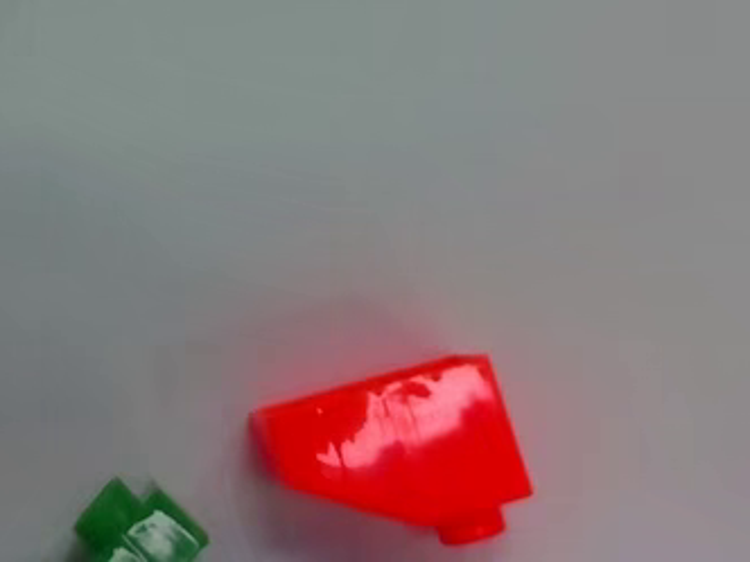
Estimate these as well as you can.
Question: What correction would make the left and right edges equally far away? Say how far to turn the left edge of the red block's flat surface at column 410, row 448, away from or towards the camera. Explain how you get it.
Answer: Normal (right, down, forward): [0.17, -0.03, -0.98]
Result: turn it 11 degrees away from the camera

